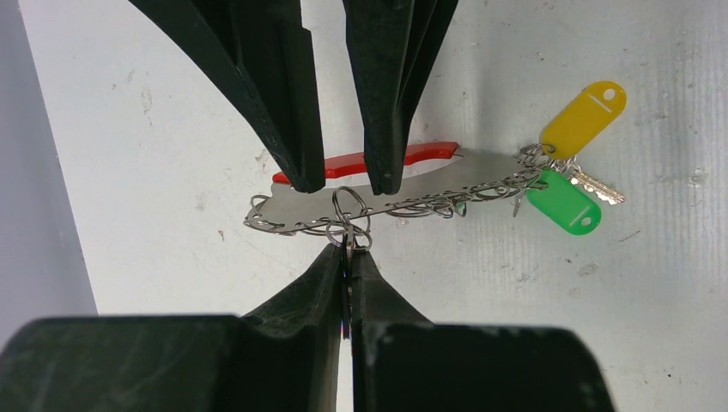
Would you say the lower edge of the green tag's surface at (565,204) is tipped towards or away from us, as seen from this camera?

away from us

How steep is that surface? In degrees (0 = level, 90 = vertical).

6°

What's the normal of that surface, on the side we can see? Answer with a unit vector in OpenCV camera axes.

x=-0.35, y=0.23, z=-0.91

